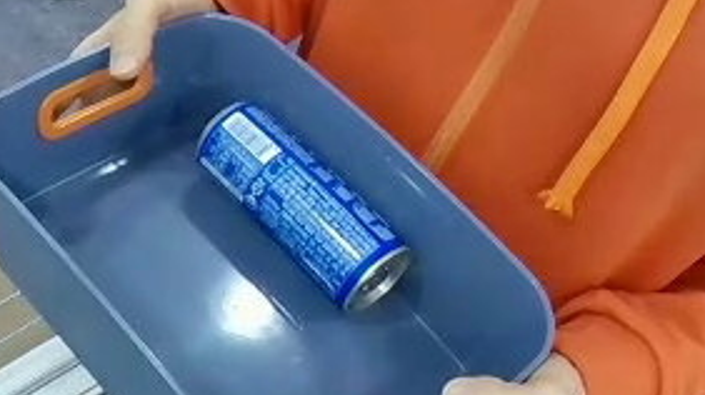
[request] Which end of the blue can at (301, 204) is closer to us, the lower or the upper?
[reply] lower
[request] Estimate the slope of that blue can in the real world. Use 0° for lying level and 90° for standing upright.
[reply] 5°
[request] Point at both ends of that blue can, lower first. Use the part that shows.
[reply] (381, 297) and (218, 114)
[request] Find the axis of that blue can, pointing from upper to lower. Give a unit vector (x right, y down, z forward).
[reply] (0.64, 0.71, -0.29)
